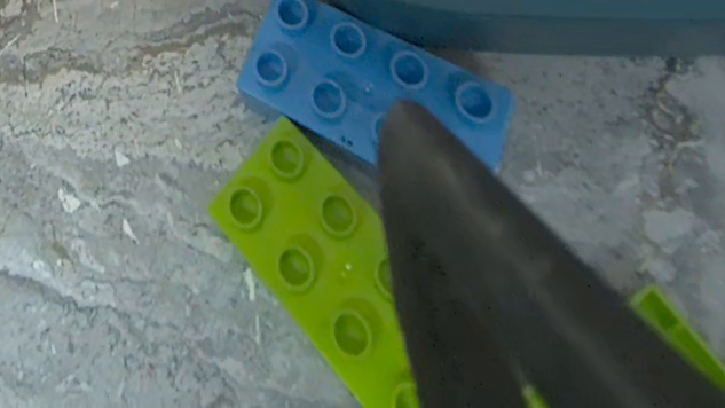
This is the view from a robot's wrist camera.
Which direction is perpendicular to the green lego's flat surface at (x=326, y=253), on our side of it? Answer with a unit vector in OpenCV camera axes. [-0.02, -0.15, -0.99]
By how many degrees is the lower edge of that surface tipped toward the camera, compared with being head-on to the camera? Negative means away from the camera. 6
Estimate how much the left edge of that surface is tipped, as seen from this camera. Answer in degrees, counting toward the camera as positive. -3
